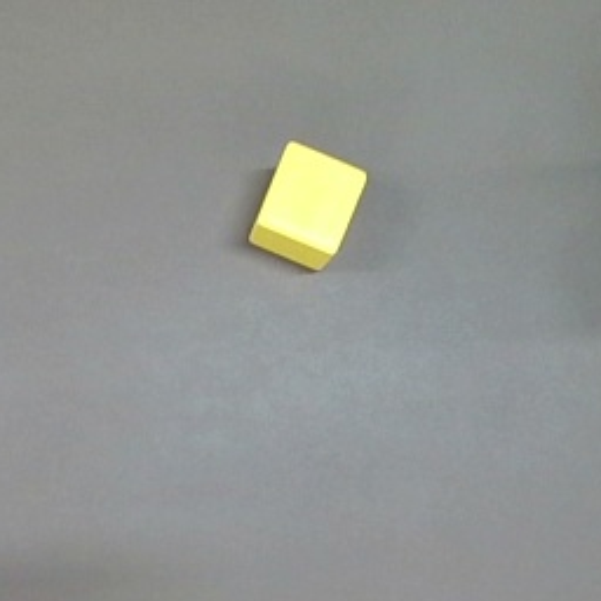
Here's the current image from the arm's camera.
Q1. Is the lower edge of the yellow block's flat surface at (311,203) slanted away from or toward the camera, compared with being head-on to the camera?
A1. Toward the camera.

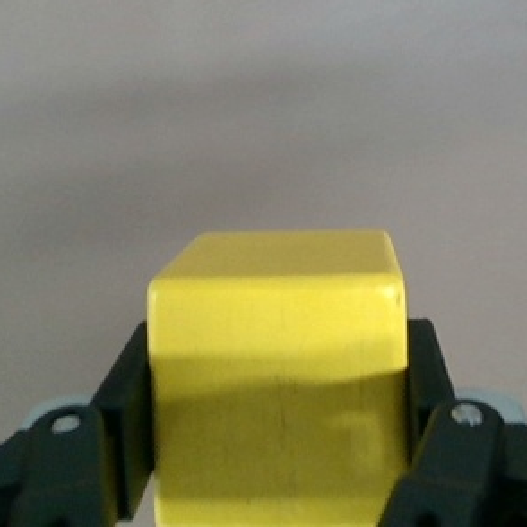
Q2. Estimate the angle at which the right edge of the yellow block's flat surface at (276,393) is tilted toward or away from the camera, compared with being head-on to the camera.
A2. 6 degrees toward the camera.

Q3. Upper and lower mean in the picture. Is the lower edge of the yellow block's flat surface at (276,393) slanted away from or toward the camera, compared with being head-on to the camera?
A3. Away from the camera.

